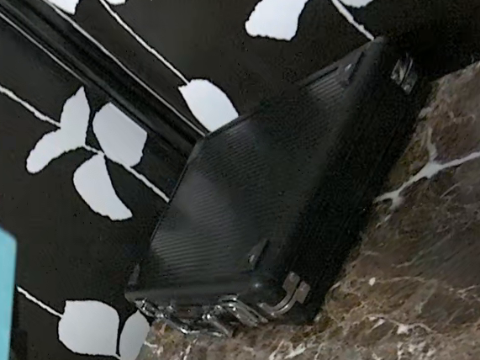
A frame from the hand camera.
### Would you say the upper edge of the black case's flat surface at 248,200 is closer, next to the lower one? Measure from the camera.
nope

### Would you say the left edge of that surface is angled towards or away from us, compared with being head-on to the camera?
away

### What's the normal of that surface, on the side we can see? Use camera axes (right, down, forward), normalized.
[-0.74, -0.56, -0.37]

